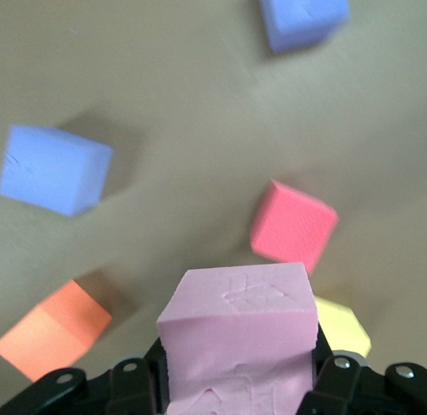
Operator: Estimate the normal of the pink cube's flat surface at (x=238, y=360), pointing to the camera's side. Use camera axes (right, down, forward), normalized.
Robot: (-0.14, 0.05, -0.99)
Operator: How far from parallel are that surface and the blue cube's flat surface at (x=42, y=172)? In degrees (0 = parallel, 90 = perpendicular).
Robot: 8 degrees
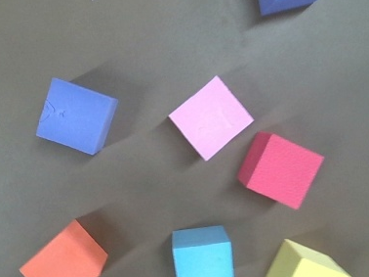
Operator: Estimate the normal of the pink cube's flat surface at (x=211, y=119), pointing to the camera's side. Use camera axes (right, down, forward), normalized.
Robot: (0.04, 0.07, -1.00)
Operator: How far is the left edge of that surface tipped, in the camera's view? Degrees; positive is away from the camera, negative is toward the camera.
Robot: -6
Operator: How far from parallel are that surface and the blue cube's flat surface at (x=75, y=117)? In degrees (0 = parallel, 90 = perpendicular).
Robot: 1 degree
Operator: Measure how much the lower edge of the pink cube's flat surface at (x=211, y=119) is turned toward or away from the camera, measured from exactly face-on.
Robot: away by 1 degree
